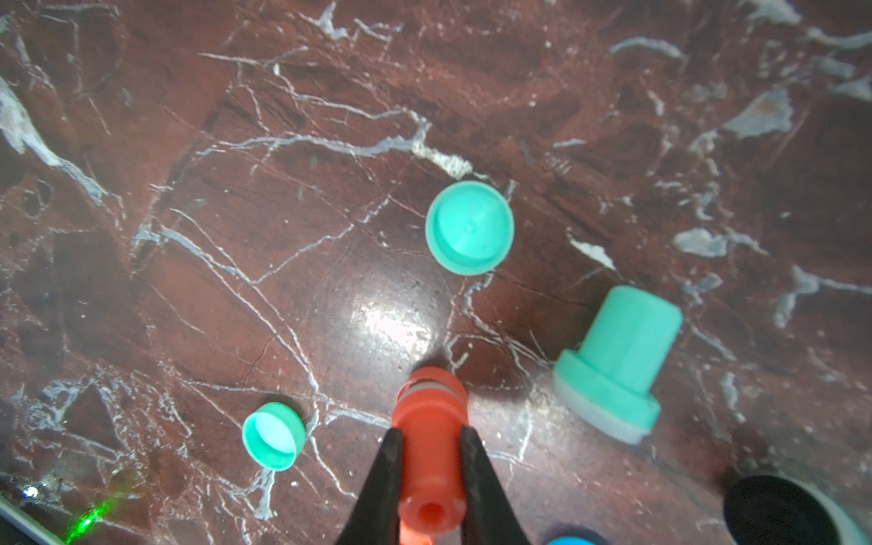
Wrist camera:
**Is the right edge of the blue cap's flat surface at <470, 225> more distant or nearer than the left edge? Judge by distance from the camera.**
Nearer.

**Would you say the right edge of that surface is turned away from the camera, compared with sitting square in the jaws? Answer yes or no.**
No.

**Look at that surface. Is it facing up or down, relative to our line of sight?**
Down.

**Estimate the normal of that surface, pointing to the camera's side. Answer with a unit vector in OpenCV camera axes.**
(-0.28, 0.35, -0.89)

